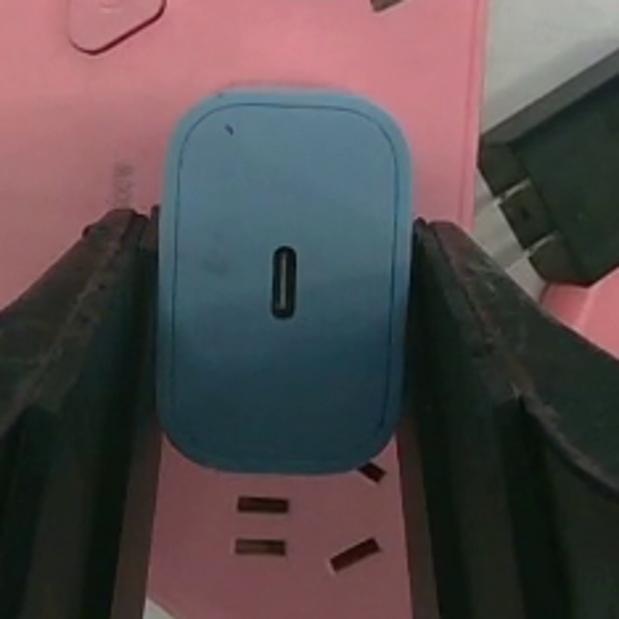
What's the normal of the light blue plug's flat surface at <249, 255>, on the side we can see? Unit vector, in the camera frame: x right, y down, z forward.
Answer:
x=0.09, y=0.27, z=-0.96
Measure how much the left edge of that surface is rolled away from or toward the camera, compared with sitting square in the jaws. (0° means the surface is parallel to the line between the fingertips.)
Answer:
Toward by 4 degrees
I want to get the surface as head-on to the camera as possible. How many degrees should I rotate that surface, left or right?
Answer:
Turn it left by 2 degrees
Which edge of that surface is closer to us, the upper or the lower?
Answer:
Upper
